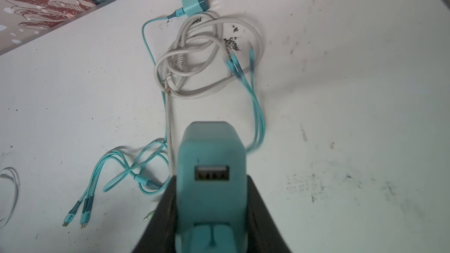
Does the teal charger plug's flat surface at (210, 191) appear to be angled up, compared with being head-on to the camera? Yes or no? No.
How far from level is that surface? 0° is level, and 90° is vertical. 24 degrees.
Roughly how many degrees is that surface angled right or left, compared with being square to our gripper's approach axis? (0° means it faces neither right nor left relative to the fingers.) 1 degree left.
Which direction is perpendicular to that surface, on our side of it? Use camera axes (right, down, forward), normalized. [0.06, 0.14, -0.99]
